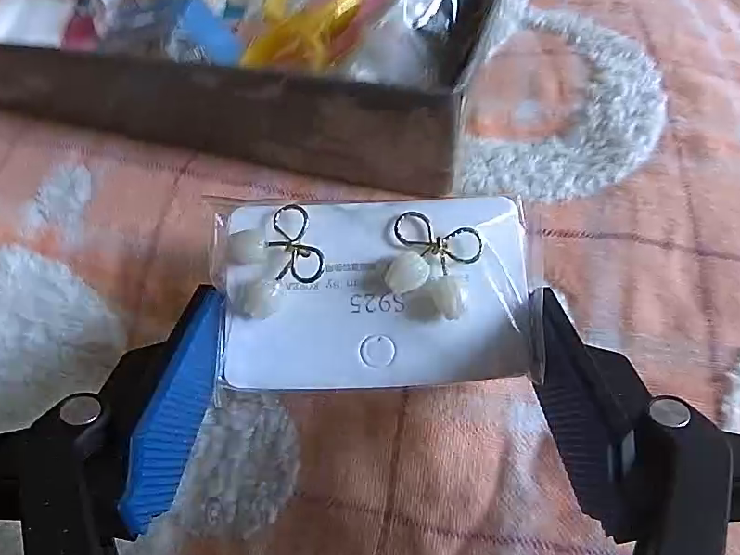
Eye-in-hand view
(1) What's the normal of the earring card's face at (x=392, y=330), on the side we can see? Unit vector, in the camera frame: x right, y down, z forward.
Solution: (-0.12, -0.15, -0.98)
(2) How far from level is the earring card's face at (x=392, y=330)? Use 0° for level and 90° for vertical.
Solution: 22 deg.
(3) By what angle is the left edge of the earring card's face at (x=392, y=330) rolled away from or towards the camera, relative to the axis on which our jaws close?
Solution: 6 deg away.
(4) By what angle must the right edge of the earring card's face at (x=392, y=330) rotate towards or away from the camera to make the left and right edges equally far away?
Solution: Turn it 4 deg away from the camera.
